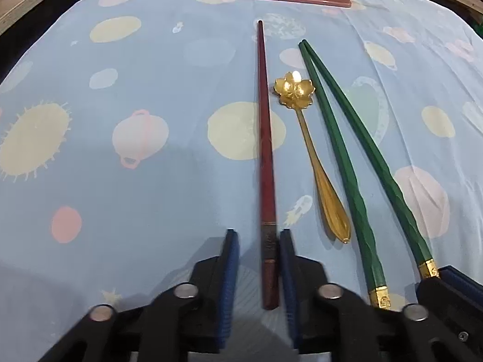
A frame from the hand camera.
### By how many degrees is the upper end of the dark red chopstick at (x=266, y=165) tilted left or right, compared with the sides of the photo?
left by 2°

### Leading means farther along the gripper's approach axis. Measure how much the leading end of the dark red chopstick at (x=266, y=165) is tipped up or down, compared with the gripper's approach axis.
up by 39°

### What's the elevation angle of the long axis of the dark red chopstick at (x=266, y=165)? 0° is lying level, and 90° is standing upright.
1°

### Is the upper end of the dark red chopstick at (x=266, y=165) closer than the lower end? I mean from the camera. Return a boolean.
false

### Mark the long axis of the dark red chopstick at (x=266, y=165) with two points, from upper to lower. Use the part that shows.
(x=260, y=20) and (x=270, y=309)

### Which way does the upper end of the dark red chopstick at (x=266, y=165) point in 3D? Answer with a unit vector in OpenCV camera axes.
(0.02, -0.85, 0.53)

